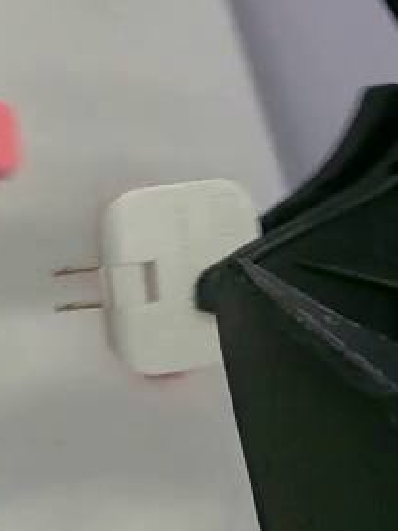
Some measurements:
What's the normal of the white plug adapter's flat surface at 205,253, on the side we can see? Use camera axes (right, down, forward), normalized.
x=0.36, y=0.12, z=-0.92
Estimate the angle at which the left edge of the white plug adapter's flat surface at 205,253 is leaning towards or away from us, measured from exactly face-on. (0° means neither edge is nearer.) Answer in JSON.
{"direction": "towards", "degrees": 22}
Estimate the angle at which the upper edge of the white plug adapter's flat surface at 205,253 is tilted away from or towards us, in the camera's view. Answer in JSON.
{"direction": "towards", "degrees": 6}
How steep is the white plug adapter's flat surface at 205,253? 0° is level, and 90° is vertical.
40°
